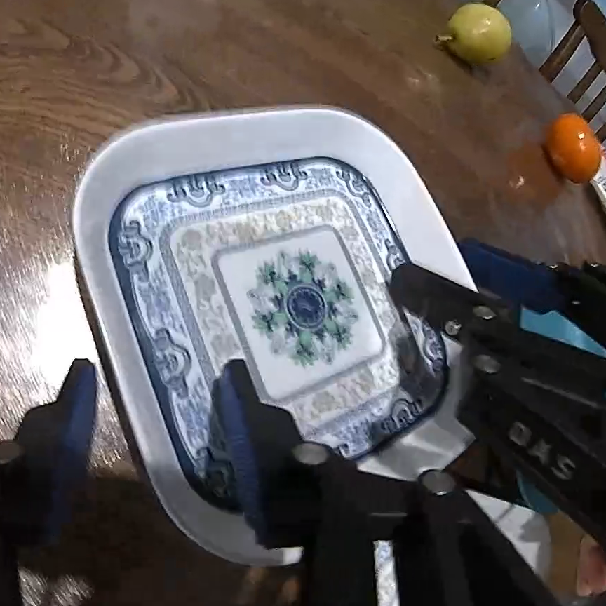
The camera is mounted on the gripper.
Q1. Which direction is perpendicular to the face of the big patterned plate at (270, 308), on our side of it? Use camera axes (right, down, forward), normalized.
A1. x=0.44, y=-0.28, z=-0.85

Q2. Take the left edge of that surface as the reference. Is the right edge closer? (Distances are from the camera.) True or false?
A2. False

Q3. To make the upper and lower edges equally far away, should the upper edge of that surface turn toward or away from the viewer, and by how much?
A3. Turn it toward the viewer by 17 degrees

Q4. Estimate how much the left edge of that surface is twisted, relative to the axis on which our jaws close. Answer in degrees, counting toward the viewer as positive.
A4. 8

